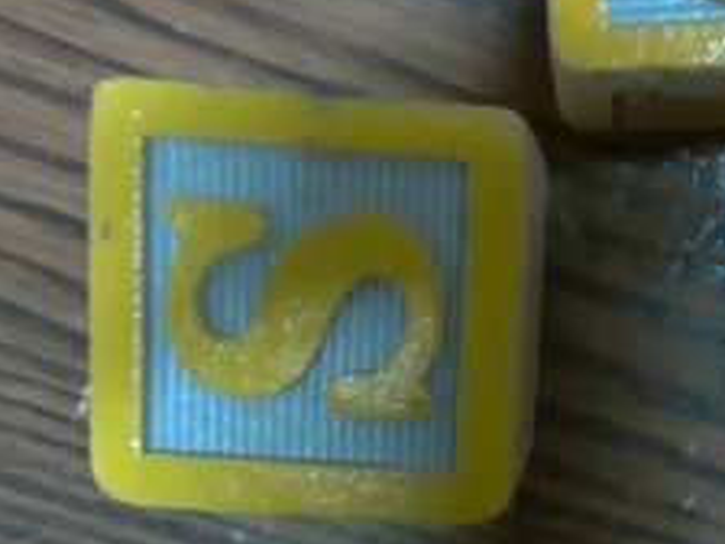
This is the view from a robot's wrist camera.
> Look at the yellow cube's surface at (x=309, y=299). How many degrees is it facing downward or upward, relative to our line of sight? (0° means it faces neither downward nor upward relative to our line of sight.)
1° downward
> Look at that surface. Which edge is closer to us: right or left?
the right edge
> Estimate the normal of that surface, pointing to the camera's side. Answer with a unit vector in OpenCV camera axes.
[-0.20, 0.00, -0.98]
